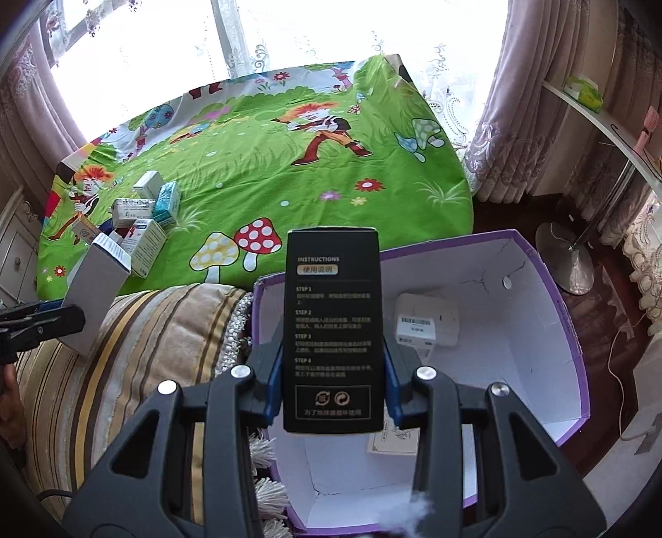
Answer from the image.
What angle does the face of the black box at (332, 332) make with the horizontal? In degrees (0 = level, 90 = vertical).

17 degrees

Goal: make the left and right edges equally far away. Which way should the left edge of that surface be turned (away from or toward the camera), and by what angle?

turn it away from the camera by 1 degree

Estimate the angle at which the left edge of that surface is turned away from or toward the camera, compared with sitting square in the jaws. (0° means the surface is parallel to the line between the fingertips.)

toward the camera by 1 degree

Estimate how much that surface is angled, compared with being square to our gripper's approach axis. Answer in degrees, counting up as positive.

33

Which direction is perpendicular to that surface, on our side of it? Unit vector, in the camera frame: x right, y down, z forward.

[0.01, -0.27, -0.96]

